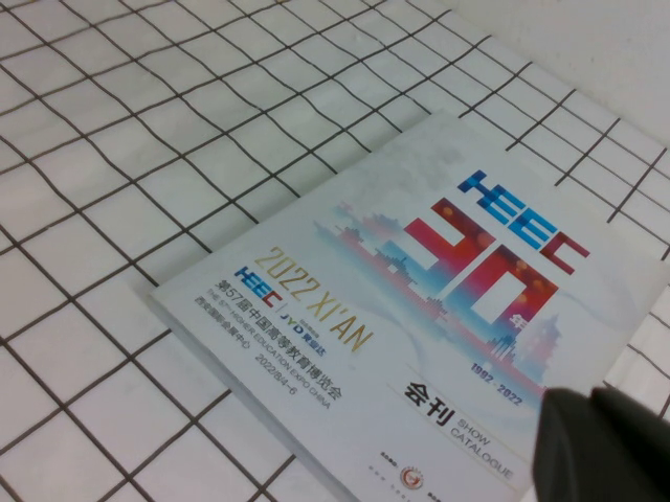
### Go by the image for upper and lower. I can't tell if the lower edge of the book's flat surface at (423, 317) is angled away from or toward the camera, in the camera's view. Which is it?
Toward

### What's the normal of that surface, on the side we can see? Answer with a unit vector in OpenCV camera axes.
[0.23, -0.61, -0.76]

